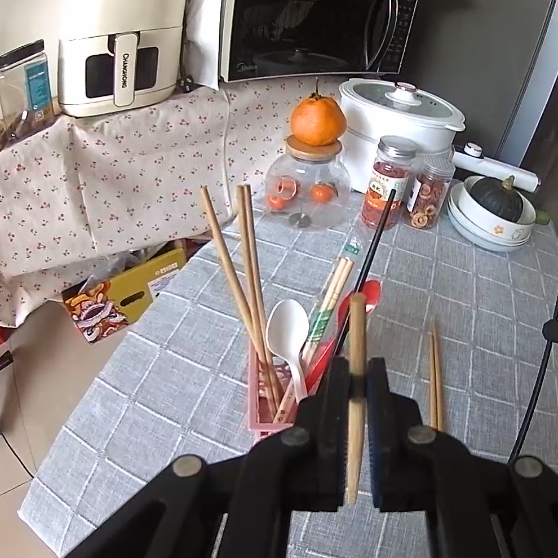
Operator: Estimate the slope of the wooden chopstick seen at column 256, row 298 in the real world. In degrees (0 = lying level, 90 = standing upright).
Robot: 72 degrees
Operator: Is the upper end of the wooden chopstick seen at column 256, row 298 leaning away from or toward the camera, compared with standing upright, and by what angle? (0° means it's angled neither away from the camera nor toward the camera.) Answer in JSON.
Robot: {"direction": "away", "degrees": 17}
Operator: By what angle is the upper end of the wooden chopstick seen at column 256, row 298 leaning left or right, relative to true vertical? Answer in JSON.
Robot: {"direction": "left", "degrees": 6}
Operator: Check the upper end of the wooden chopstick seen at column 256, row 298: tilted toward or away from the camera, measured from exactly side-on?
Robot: toward
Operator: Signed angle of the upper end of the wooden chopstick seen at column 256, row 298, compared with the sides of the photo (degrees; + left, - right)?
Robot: 8
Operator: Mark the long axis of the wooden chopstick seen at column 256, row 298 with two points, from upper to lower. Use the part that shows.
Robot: column 243, row 185 and column 276, row 410
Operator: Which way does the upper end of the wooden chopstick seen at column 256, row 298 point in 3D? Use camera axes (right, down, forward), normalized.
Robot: [-0.08, -0.86, -0.50]
